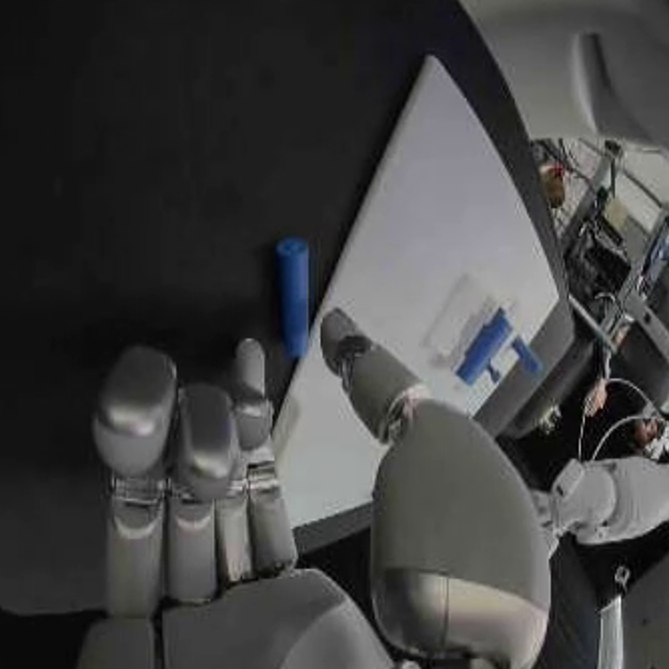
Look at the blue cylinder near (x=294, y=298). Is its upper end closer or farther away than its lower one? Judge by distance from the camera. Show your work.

Ends: upper (x=293, y=238); lower (x=295, y=357)
Axis, lower to upper (right, down, forward): [0.09, -0.76, -0.64]
Result: Closer.

